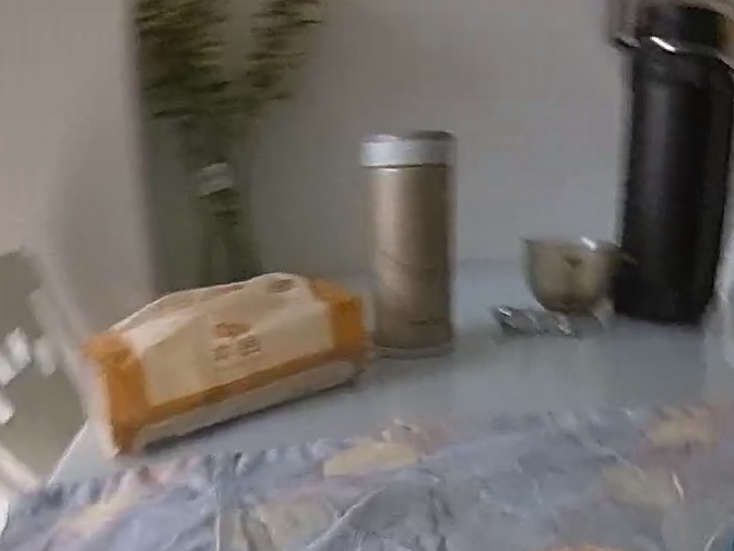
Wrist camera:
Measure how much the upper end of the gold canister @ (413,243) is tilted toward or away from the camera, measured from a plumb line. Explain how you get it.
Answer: Ends: upper (413,131); lower (415,356)
Axis, lower to upper (right, down, forward): (-0.06, -0.99, -0.12)
Up: (-0.06, -0.99, -0.15)
Result: 2 degrees away from the camera
